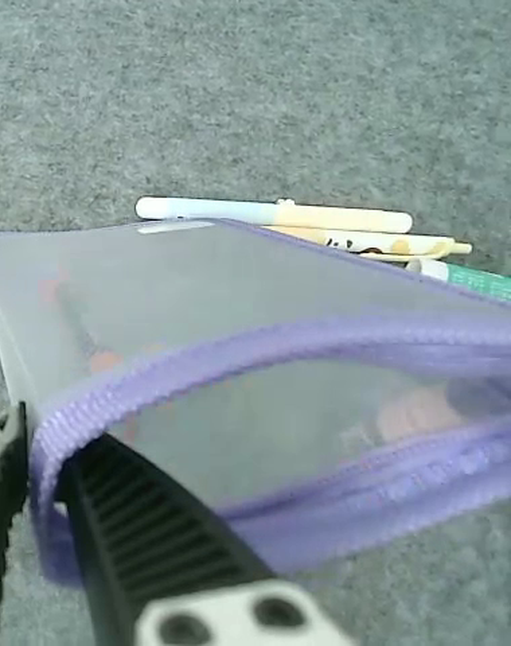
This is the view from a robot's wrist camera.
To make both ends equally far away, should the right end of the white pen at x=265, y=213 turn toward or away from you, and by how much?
Turn it 17 degrees toward me

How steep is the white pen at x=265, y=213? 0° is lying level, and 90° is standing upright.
2 degrees

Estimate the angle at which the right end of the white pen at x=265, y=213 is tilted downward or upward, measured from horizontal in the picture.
4 degrees down

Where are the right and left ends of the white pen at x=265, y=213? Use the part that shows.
x=412, y=223 and x=136, y=204

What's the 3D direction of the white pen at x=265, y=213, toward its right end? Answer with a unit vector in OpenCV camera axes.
[0.96, 0.07, 0.28]

